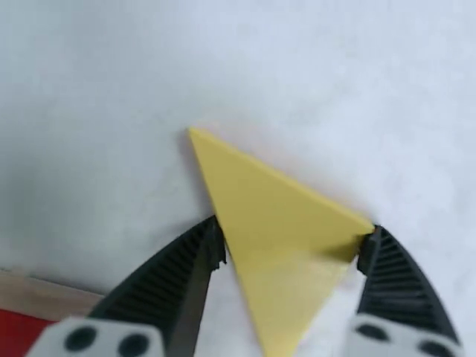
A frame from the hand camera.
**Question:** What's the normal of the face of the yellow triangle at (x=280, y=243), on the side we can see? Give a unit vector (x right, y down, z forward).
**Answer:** [-0.07, 0.27, -0.96]

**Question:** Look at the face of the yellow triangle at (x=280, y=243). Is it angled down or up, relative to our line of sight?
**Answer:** Down.

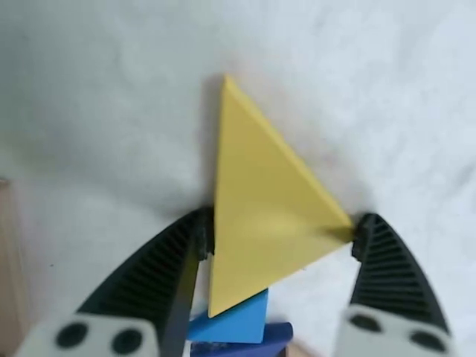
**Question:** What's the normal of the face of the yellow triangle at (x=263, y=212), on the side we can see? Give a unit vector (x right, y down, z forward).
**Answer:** [-0.01, 0.43, -0.90]

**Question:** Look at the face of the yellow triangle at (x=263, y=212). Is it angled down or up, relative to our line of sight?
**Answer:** Down.

